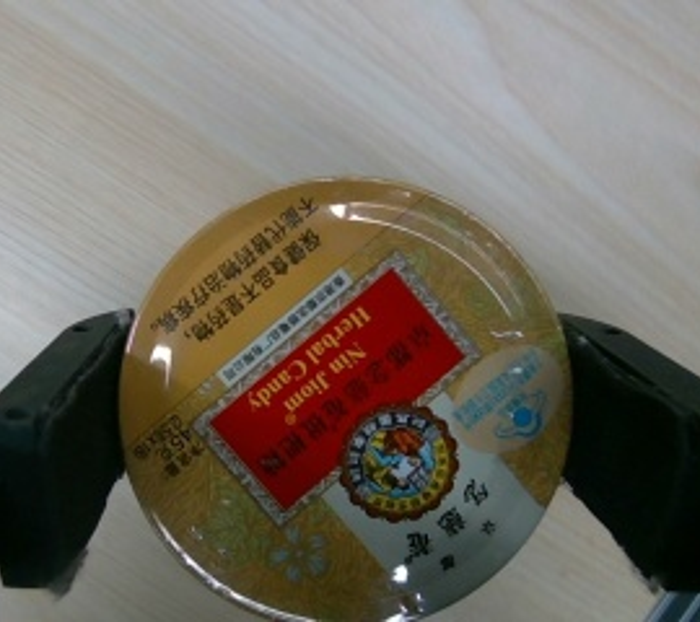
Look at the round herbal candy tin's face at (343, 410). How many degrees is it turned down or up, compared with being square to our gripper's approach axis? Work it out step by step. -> Normal (right, down, forward): x=0.12, y=-0.01, z=-0.99
Fingers: x=-0.11, y=-0.31, z=0.95
Result: 19 degrees up
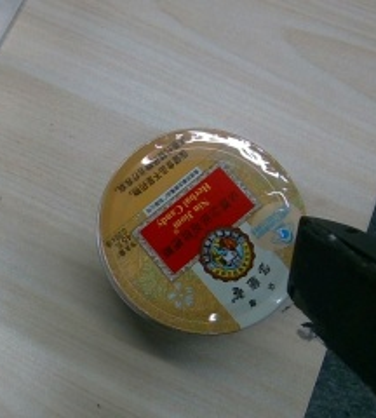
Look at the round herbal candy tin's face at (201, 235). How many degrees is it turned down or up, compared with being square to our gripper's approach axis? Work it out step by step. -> Normal (right, down, forward): x=0.21, y=-0.18, z=-0.96
Fingers: x=-0.23, y=-0.31, z=0.92
Result: 29 degrees up
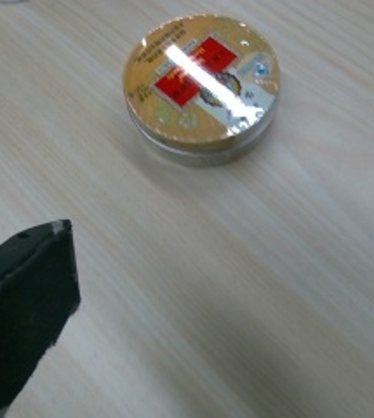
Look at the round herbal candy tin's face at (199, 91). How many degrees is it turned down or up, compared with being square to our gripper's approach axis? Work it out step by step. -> Normal (right, down, forward): x=-0.11, y=-0.30, z=-0.95
Fingers: x=0.09, y=-0.31, z=0.95
Result: 35 degrees up
